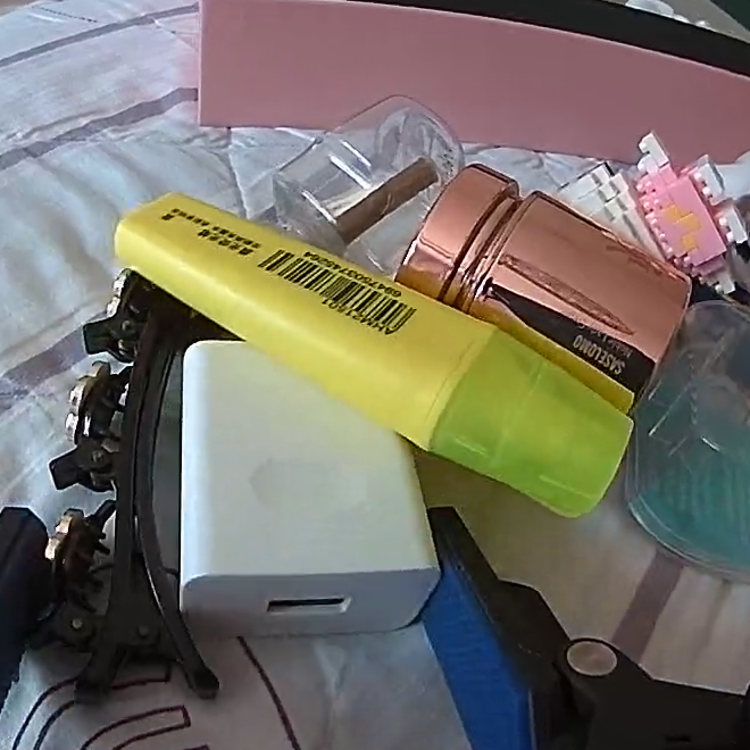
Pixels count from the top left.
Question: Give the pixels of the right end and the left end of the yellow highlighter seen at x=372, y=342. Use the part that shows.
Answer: x=613, y=477 and x=125, y=212

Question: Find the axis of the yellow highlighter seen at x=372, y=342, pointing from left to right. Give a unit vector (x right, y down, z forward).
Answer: x=0.82, y=0.46, z=-0.33

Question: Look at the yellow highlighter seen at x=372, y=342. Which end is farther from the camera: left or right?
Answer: left

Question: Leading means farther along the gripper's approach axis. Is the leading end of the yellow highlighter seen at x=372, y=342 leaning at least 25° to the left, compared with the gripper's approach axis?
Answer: yes

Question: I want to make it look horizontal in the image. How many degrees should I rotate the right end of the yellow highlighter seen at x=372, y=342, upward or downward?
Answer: turn it up by 28°

